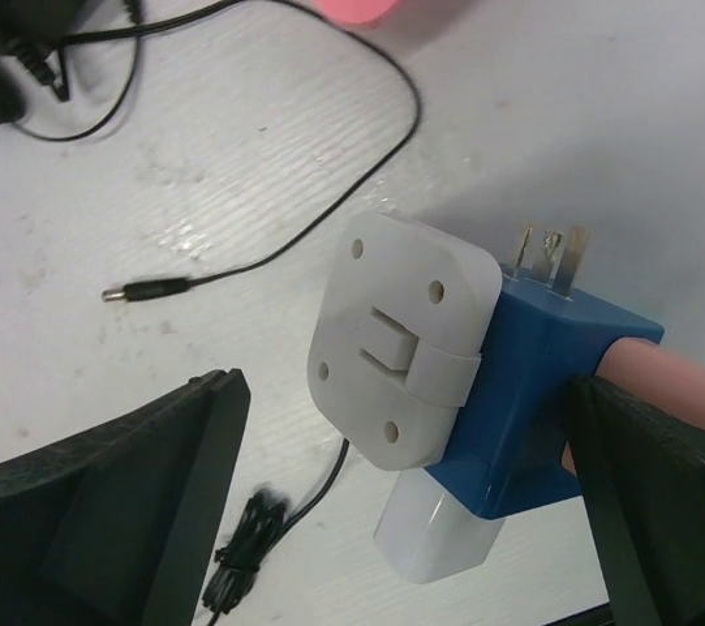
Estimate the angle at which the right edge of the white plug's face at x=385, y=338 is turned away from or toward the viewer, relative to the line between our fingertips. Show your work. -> Normal (right, down, forward): (-0.75, 0.00, -0.66)
Line between the fingertips: (0.99, 0.00, -0.10)
Result: toward the viewer by 43°
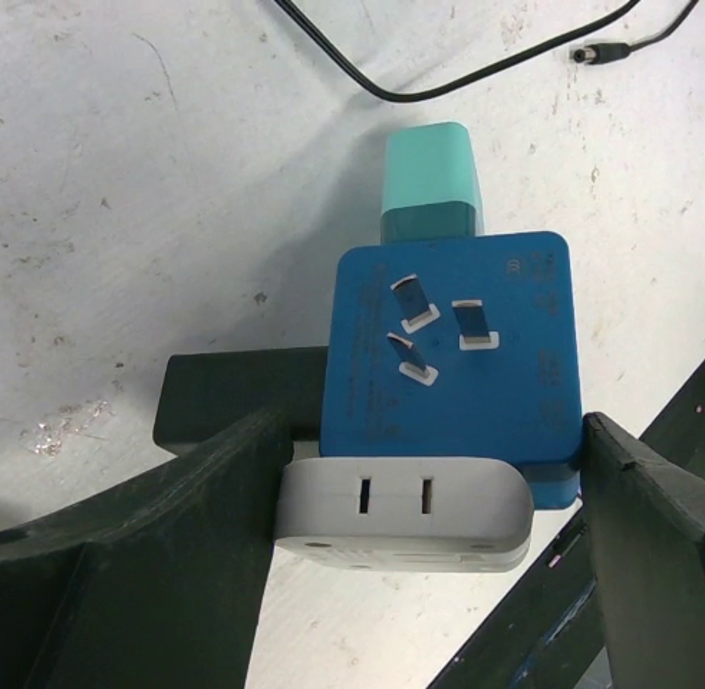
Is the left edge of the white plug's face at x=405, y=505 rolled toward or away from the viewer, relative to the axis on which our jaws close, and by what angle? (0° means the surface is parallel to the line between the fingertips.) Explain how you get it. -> Normal (right, down, forward): (-0.25, -0.36, -0.90)
Line between the fingertips: (0.98, 0.01, -0.17)
Result: away from the viewer by 5°
